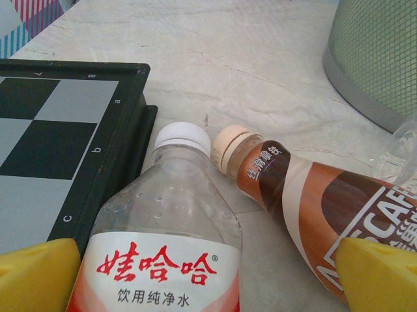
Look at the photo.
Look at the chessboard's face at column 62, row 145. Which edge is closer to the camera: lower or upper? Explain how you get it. Normal (right, down, forward): (0.02, -0.62, -0.79)
Result: lower
